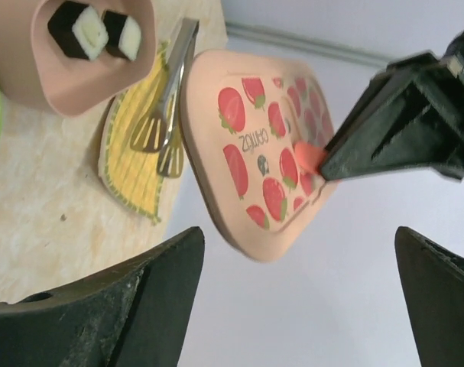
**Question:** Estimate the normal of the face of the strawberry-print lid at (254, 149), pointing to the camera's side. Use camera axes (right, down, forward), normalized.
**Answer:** x=0.76, y=-0.16, z=-0.62

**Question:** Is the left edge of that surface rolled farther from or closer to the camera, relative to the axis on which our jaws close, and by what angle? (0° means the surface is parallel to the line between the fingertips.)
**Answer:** closer to the camera by 61 degrees

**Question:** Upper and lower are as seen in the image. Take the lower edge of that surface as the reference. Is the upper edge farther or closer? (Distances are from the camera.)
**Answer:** farther

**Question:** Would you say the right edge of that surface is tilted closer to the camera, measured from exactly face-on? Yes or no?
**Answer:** no

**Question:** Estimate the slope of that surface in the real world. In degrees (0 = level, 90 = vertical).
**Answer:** 35 degrees

